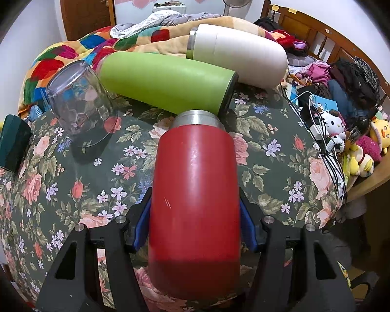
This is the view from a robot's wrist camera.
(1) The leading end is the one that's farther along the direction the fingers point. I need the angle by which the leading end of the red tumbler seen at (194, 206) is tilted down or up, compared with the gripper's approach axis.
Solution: up by 48 degrees
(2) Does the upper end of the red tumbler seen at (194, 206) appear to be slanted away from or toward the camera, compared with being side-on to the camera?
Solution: away from the camera
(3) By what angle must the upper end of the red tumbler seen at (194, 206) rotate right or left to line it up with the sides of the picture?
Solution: turn it left by 1 degree
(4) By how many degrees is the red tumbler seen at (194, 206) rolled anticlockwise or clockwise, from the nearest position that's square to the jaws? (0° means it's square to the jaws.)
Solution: clockwise by 1 degree
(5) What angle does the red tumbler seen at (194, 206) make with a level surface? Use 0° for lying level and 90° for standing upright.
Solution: 1 degree
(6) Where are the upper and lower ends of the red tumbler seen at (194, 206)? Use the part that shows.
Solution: (195, 110) and (193, 299)
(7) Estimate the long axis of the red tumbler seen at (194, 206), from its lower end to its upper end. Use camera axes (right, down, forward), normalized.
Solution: (0.01, -0.91, 0.42)
